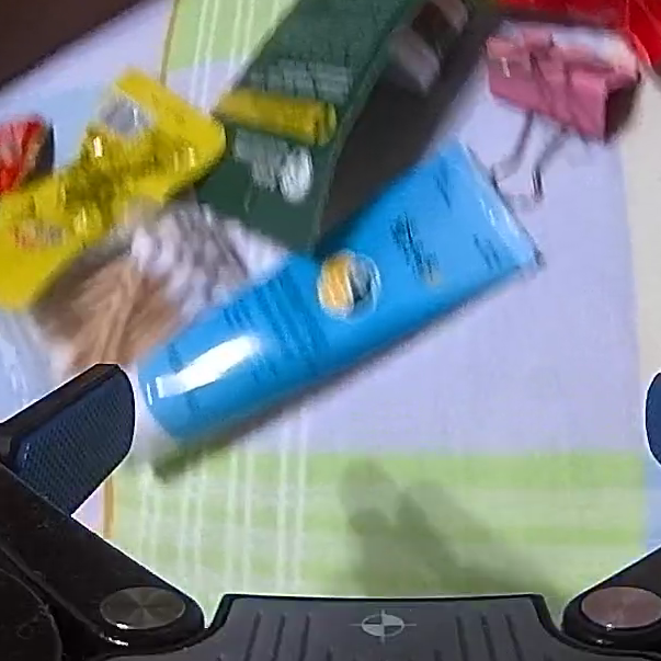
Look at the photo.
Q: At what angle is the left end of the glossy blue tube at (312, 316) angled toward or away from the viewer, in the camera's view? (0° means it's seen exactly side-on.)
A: 3 deg away.
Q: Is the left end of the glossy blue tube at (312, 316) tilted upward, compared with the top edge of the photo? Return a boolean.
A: False
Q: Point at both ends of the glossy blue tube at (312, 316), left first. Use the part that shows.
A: (126, 438) and (497, 190)
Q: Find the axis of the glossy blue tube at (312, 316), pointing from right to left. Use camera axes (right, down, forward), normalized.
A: x=-0.83, y=0.56, z=0.04
